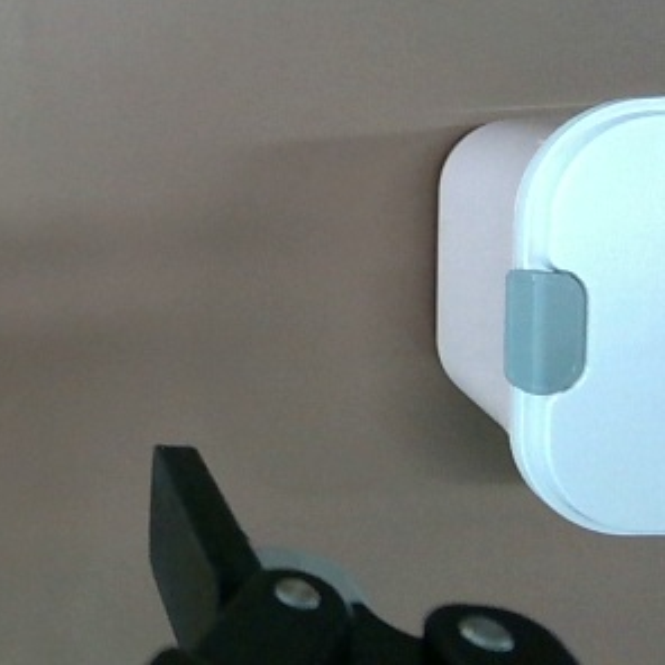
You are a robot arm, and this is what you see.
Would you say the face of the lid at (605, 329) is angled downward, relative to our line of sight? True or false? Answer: True.
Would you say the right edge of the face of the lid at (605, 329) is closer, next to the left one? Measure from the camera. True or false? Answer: False.
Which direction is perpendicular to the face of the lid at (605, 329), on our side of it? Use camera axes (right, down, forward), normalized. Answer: [0.37, 0.32, -0.87]
